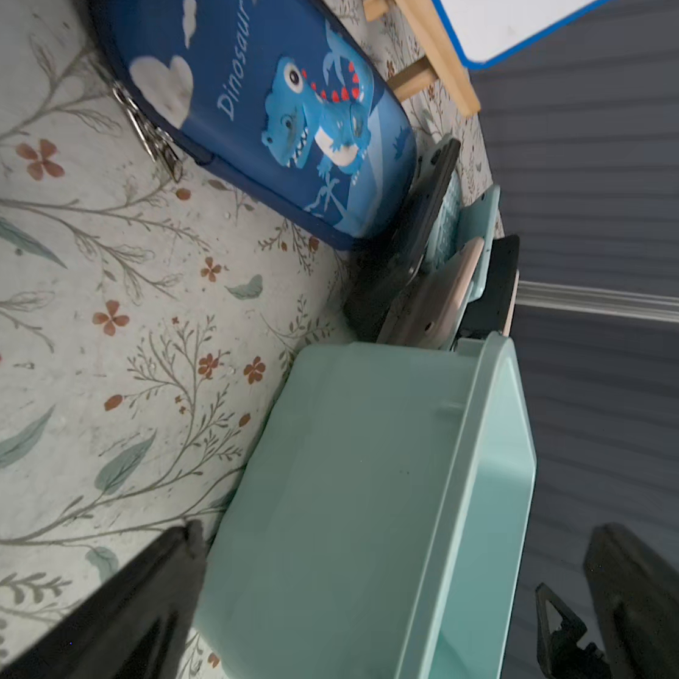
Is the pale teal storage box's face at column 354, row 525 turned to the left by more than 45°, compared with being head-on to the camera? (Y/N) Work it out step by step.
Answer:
Normal (right, down, forward): [-0.53, -0.53, -0.66]
Result: N
